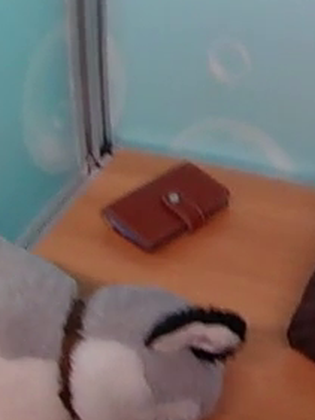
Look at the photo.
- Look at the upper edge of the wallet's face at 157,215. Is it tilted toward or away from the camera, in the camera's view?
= away
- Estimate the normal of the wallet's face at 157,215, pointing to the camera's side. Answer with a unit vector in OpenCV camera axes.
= (-0.07, -0.76, -0.65)
